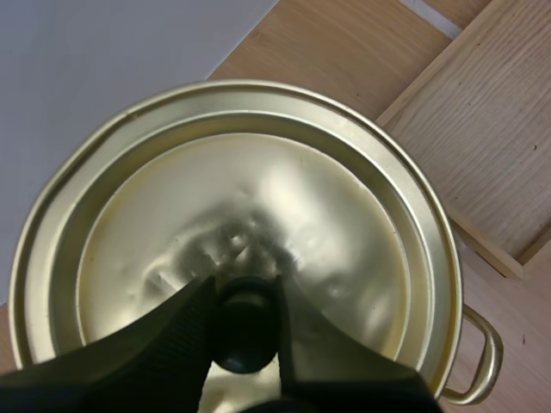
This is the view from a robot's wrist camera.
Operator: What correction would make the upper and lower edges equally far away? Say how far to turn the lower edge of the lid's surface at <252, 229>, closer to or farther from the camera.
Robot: Turn it closer to the camera by 7 degrees.
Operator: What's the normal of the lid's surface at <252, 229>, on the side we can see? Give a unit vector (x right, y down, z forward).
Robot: x=0.01, y=0.05, z=-1.00
